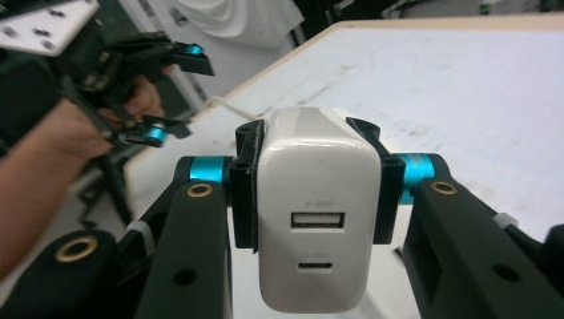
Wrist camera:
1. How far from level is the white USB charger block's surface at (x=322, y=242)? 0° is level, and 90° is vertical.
71°
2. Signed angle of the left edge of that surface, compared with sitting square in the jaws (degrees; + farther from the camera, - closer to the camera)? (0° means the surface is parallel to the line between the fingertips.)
1
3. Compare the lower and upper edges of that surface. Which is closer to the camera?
the upper edge
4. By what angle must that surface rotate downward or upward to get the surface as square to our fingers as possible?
0°
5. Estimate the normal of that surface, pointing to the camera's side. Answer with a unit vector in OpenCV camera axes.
[-0.02, 0.31, -0.95]
